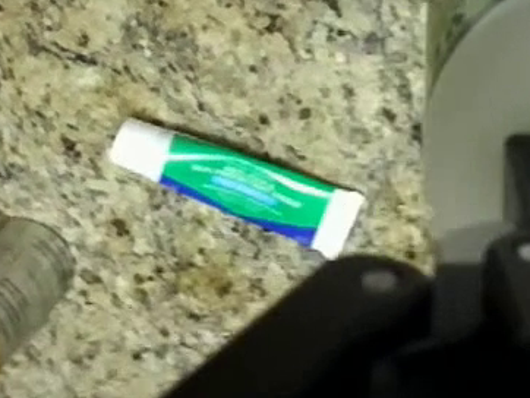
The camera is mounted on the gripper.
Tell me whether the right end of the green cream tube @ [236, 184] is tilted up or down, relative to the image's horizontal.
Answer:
Down.
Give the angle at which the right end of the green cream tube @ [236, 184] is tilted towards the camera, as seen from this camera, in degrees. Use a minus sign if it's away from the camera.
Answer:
-3
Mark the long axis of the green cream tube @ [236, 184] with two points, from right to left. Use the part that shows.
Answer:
[352, 230] and [115, 136]
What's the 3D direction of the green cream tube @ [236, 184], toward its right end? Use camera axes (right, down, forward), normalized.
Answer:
x=0.92, y=0.38, z=0.08
